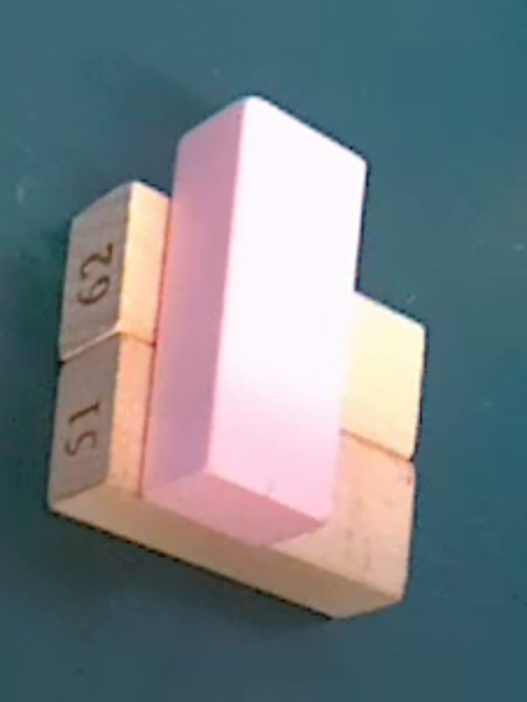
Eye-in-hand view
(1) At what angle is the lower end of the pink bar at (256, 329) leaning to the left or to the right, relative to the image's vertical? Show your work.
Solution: Ends: lower (234, 546); upper (280, 94)
Result: Left by 6 degrees
